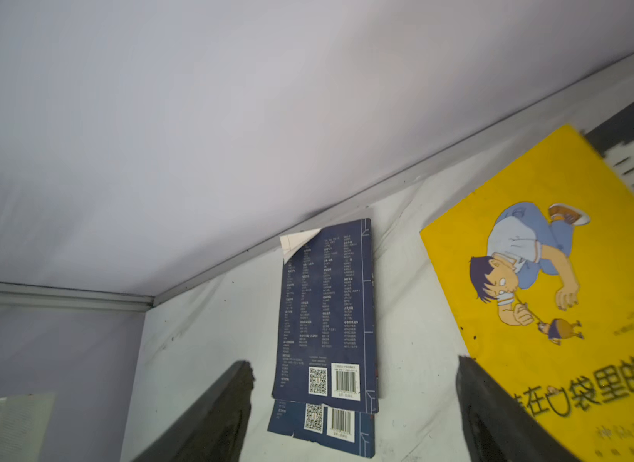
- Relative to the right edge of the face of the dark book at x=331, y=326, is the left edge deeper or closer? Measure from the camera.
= deeper
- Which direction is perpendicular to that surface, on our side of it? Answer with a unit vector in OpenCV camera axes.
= x=-0.60, y=-0.27, z=-0.75
